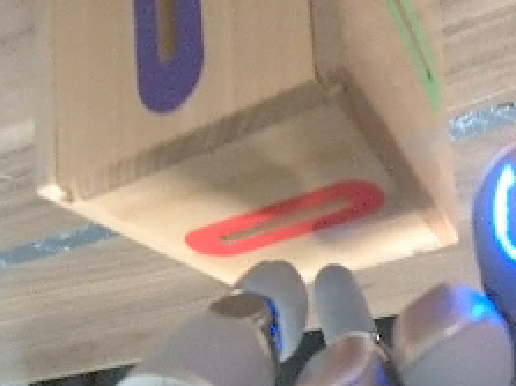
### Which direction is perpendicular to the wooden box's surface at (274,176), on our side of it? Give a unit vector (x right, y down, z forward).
x=0.04, y=0.87, z=-0.49

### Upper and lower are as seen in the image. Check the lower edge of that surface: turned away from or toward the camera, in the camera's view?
away

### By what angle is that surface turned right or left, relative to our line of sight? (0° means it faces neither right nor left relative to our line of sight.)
5° right

